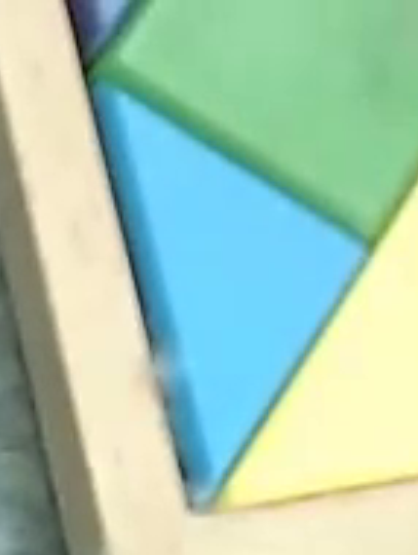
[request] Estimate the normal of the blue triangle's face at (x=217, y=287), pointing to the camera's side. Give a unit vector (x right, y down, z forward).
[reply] (0.47, -0.39, -0.79)
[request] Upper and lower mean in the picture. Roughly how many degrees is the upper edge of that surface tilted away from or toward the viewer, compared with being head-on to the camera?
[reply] Away from the viewer by 26°
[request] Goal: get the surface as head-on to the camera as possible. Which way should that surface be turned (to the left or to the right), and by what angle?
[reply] Turn it to the left by 31°
